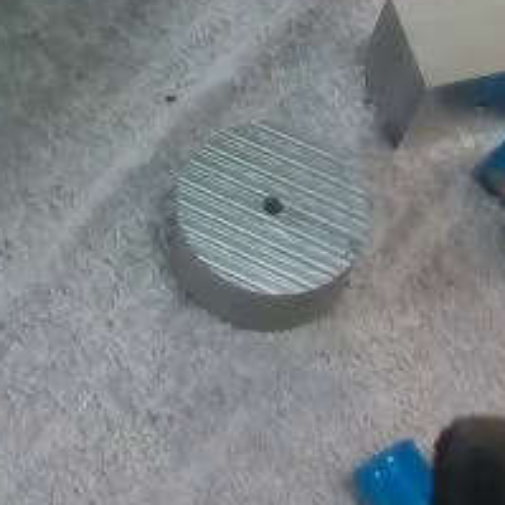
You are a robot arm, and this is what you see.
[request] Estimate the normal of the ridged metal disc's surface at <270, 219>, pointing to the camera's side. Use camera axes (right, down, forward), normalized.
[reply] (0.11, -0.36, -0.93)
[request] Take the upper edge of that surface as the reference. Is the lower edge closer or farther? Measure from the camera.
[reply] closer
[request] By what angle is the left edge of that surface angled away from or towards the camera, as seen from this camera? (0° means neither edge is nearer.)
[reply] towards by 8°
